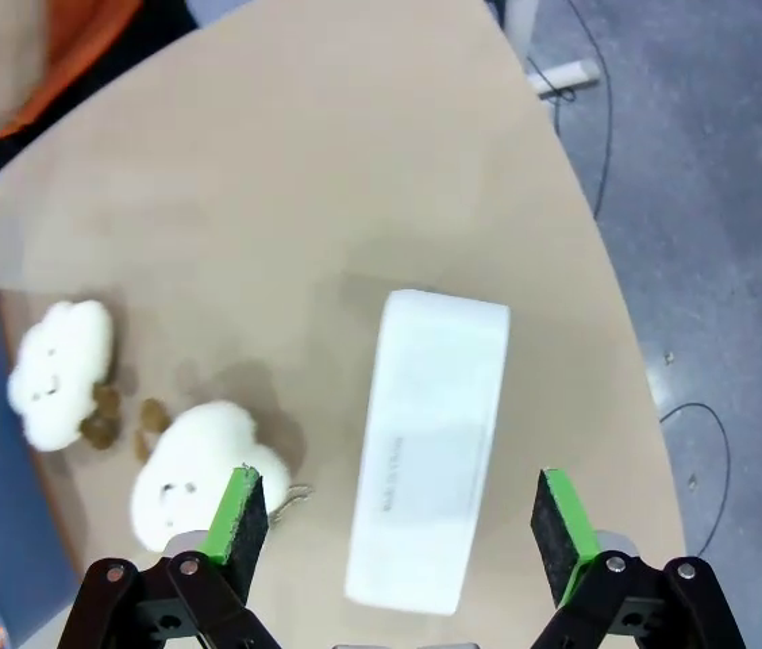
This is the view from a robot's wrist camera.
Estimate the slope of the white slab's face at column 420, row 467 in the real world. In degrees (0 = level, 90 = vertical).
1 deg
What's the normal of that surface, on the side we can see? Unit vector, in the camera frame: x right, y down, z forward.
(-0.16, 0.00, -0.99)
